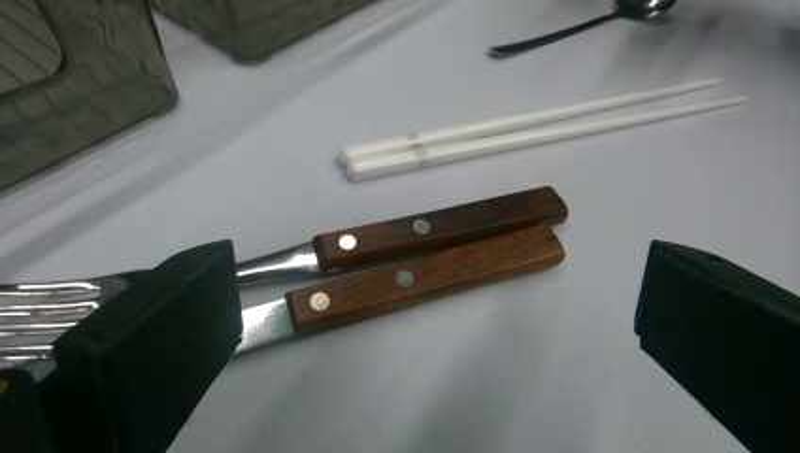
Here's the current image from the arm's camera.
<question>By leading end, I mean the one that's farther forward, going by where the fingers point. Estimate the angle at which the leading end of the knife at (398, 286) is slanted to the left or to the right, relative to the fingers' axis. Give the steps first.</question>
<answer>Ends: right (559, 238); left (232, 334)
Axis, left to right (right, down, forward): x=0.93, y=-0.23, z=0.29
Fingers: x=0.00, y=-0.30, z=0.95
Result: To the right by 70°.</answer>
